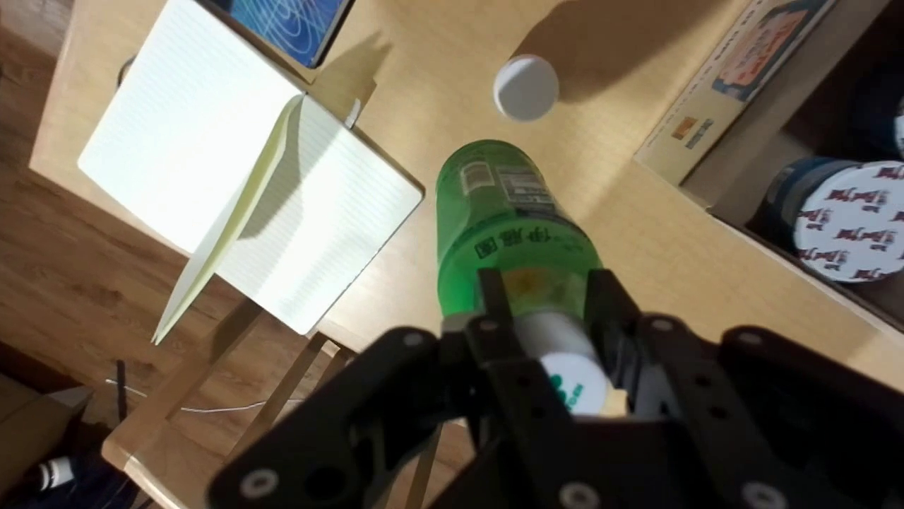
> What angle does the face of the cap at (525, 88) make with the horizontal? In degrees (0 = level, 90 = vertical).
5°
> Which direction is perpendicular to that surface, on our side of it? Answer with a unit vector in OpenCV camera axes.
(-0.13, 0.36, -0.93)
